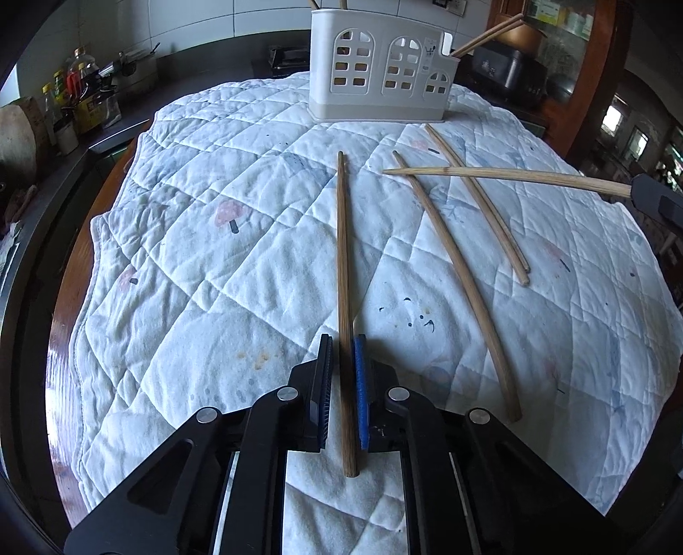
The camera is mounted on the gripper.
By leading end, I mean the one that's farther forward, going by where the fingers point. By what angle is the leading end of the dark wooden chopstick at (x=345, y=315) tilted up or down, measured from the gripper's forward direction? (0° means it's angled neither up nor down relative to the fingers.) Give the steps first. Ends: upper (x=340, y=151); lower (x=350, y=477)
Axis, lower to upper (right, down, forward): x=-0.02, y=-0.83, z=0.56
Fingers: x=0.00, y=-0.27, z=0.96
Result: Up by 40 degrees
